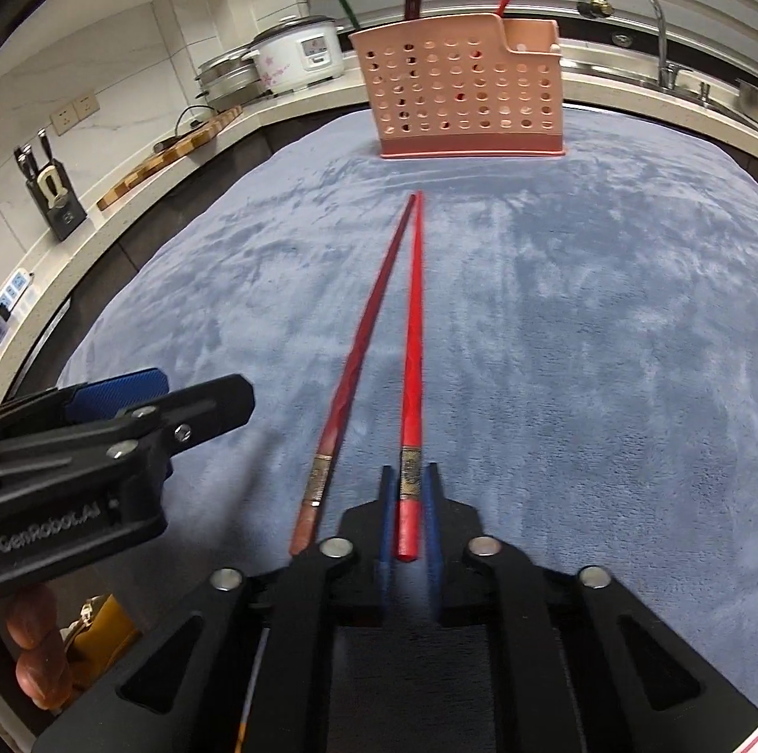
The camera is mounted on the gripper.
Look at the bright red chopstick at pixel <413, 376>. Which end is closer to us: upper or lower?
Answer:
Lower
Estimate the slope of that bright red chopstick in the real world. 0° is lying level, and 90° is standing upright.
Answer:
1 deg
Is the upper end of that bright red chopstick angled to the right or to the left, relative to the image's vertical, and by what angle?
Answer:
Right by 2 deg
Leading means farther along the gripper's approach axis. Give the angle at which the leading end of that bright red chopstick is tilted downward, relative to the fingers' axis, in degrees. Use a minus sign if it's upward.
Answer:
-42
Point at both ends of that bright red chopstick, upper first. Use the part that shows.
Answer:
<419, 192> and <406, 561>
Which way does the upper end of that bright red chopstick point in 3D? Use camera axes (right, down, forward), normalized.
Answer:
[0.08, -0.81, 0.58]
